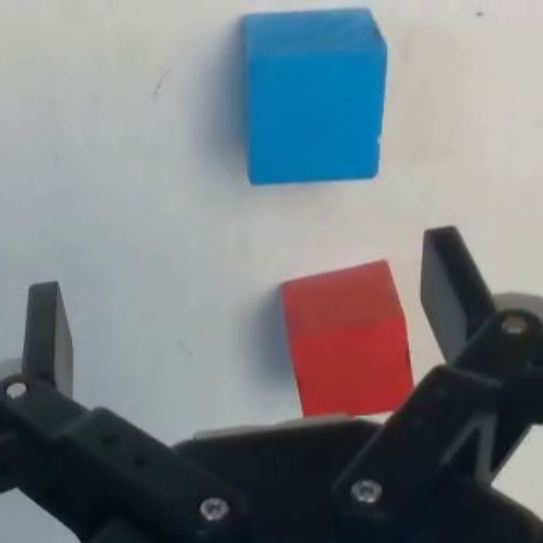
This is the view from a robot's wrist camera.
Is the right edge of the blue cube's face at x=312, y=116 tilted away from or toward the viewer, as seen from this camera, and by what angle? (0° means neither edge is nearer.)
Away by 5 degrees

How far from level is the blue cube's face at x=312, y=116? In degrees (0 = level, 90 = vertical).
1 degree

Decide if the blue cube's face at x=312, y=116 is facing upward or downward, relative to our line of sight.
Down

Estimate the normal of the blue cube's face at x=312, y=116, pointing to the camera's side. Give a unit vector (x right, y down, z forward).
[0.05, 0.48, -0.88]

